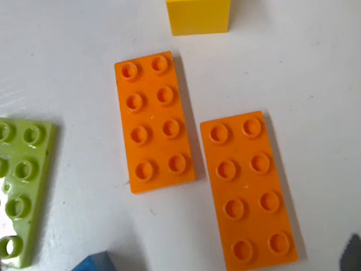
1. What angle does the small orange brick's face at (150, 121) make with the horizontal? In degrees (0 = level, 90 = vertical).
3 deg
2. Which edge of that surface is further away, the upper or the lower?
Upper
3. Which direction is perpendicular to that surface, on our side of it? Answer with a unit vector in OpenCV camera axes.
(-0.06, -0.16, -0.99)
